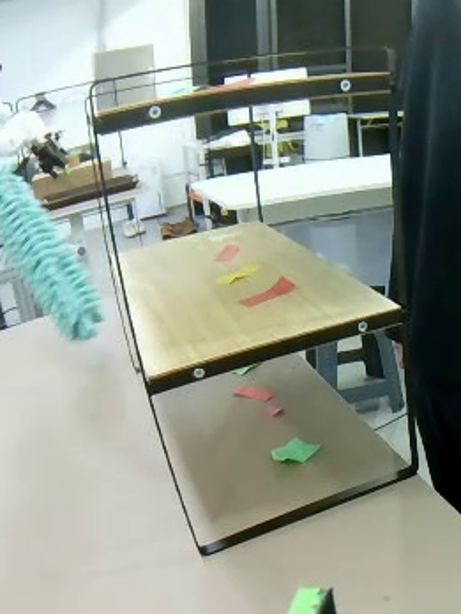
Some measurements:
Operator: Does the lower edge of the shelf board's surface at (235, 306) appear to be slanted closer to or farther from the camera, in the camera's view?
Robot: closer
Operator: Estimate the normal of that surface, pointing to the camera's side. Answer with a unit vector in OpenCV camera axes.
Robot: [-0.17, -0.93, -0.33]
